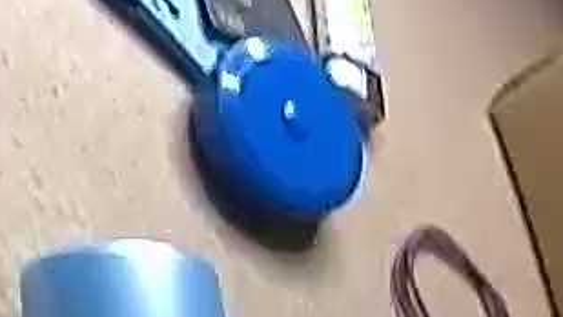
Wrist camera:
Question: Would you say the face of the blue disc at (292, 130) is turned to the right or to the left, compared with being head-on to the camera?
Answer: right

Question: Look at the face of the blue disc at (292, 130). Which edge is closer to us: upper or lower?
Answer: lower

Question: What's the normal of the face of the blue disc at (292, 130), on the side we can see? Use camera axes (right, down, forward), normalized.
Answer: x=0.63, y=-0.39, z=-0.67

